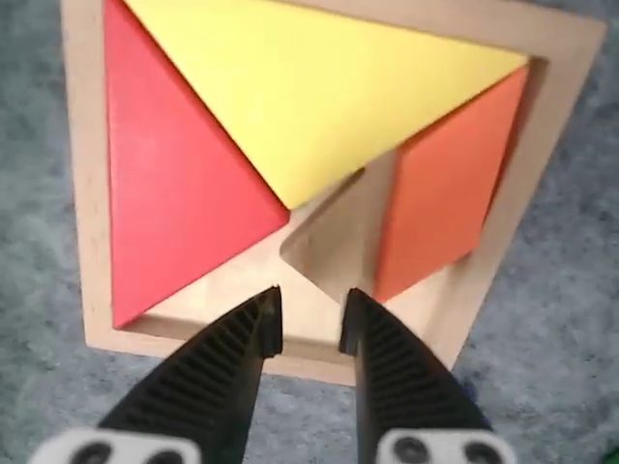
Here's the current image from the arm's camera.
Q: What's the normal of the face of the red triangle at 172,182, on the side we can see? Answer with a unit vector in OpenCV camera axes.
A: (-0.05, 0.47, -0.88)
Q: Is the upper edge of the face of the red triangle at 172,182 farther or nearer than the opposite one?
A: Nearer
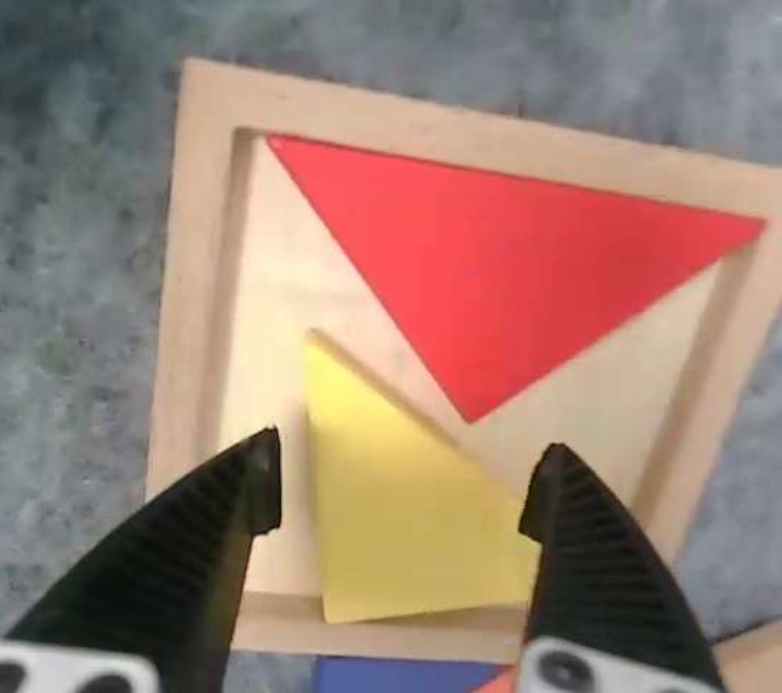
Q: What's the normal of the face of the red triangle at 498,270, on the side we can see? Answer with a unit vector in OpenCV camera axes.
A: (0.19, 0.35, -0.92)
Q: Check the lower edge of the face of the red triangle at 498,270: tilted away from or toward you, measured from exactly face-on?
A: Away from me
